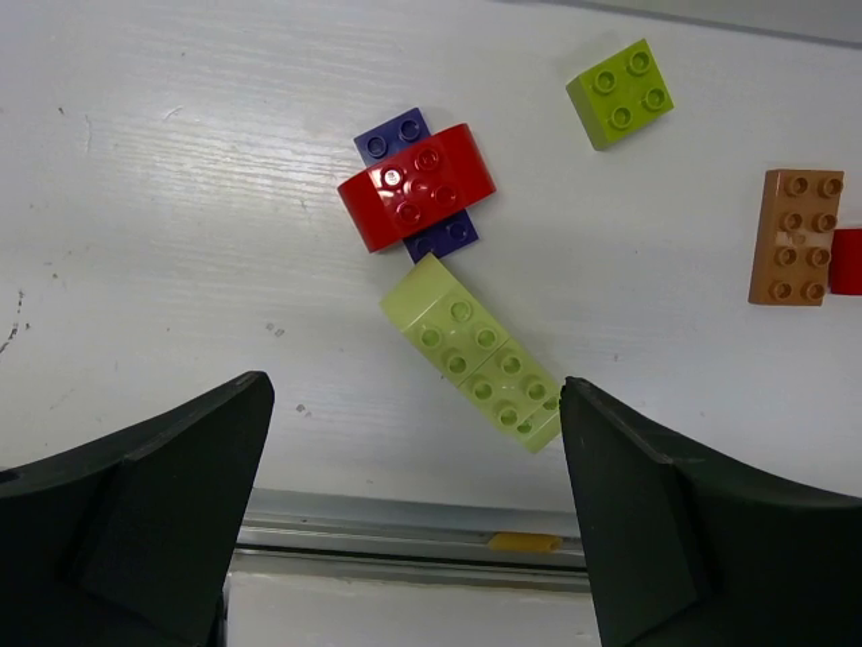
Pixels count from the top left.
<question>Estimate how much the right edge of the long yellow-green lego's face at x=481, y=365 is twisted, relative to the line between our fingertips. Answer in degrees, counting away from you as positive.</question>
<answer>6</answer>
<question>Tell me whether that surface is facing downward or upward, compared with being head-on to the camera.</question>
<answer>Down</answer>
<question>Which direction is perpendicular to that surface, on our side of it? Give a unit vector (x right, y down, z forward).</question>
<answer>[0.10, 0.12, -0.99]</answer>
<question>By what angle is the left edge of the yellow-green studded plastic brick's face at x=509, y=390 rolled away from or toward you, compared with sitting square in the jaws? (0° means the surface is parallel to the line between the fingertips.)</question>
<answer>6° toward</answer>
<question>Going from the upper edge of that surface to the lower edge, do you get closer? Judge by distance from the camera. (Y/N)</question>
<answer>N</answer>
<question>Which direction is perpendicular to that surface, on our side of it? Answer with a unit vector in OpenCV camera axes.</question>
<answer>[0.10, 0.13, -0.99]</answer>
